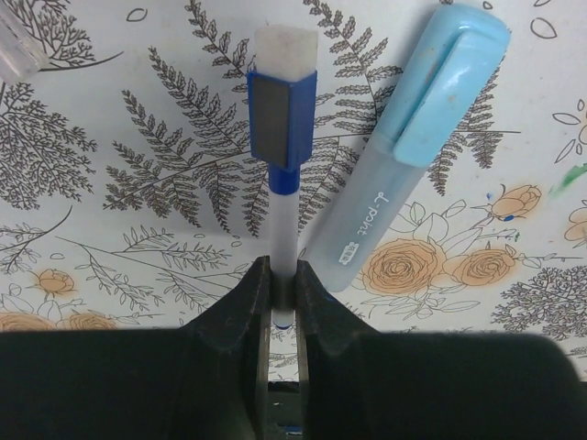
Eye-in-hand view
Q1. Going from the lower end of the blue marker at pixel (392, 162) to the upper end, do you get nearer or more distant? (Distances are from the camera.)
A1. Nearer.

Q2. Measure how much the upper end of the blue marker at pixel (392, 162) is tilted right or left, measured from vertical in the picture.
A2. Right by 29 degrees.

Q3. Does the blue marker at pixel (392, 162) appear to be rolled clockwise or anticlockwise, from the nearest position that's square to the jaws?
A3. Clockwise.

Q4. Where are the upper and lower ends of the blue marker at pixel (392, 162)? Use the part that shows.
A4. (477, 9) and (322, 286)

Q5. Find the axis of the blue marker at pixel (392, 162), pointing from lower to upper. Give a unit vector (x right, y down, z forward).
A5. (0.26, -0.69, -0.67)

